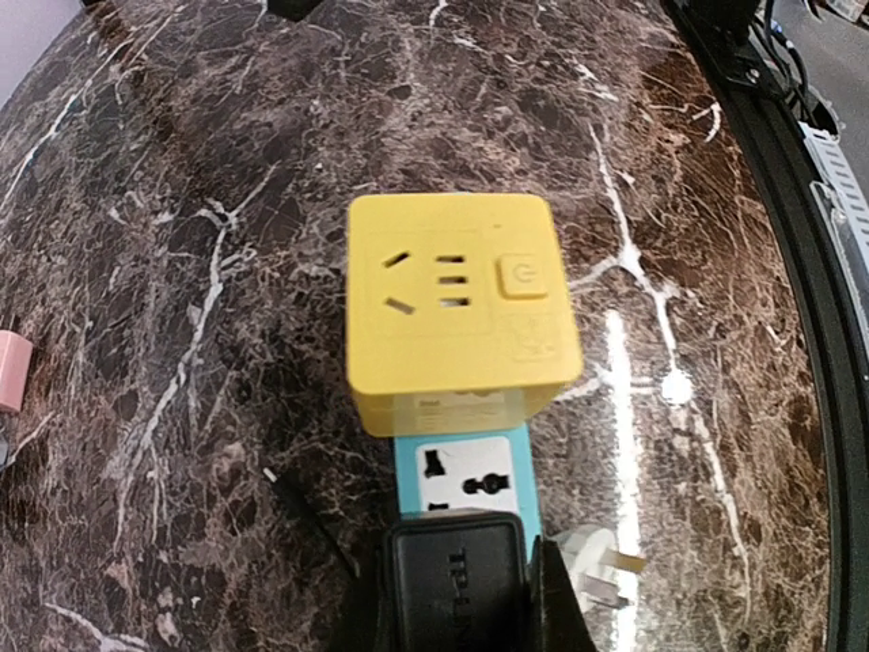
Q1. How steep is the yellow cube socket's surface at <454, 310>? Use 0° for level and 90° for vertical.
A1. 4 deg.

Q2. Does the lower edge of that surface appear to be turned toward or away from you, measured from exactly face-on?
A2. Toward.

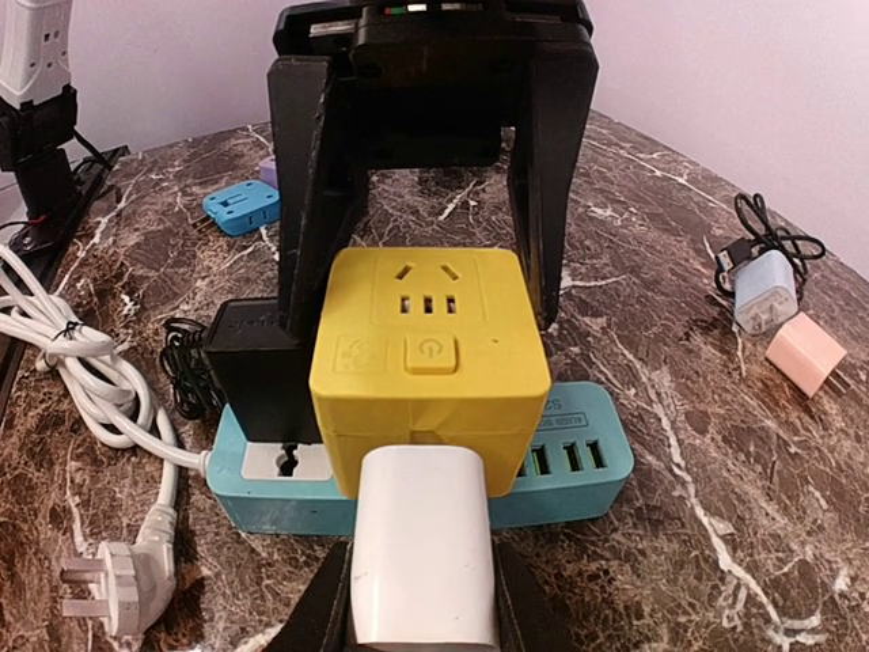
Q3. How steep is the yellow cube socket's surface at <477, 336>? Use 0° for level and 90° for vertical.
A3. 4 deg.

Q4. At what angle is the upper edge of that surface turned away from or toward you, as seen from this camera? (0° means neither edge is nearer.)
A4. Away by 43 deg.

